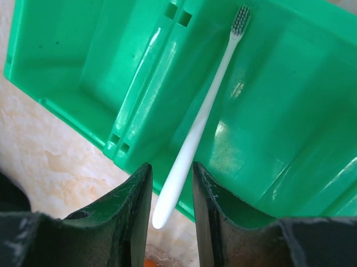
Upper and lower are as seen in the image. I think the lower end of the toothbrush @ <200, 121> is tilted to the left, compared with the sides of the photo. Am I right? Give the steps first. Ends: lower <155, 228>; upper <247, 6>
Result: Yes.
